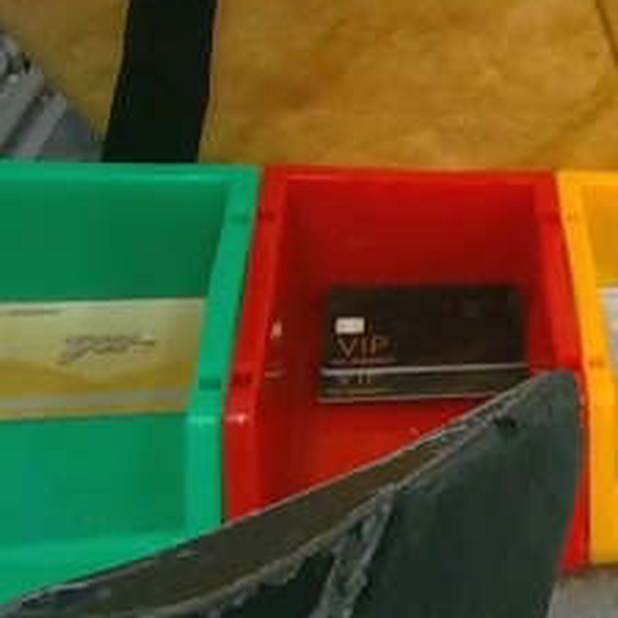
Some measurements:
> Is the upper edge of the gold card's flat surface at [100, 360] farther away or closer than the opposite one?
farther away
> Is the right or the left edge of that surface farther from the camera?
left
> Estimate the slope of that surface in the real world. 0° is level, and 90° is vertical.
4 degrees
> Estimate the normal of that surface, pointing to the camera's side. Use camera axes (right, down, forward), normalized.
(-0.09, -0.66, -0.75)
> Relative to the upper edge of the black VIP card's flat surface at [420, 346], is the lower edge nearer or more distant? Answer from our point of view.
nearer
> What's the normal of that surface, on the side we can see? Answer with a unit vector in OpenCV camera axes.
(-0.10, -0.63, -0.77)
